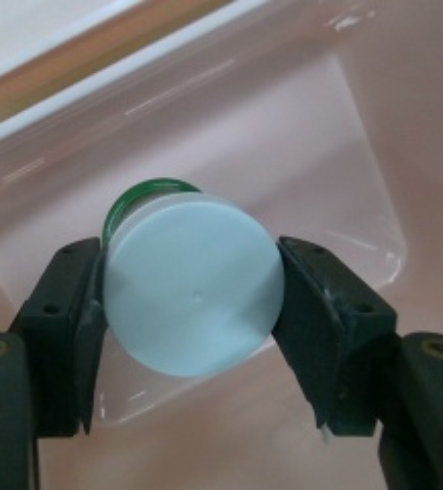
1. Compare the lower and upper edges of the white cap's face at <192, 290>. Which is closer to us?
upper
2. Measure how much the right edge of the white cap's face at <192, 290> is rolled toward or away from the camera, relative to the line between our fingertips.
5 degrees away
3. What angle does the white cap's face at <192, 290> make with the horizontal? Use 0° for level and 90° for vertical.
3 degrees
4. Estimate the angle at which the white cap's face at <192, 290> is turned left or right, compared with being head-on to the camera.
11 degrees right
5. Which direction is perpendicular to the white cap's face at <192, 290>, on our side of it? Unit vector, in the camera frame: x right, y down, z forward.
(0.25, 0.17, -0.95)
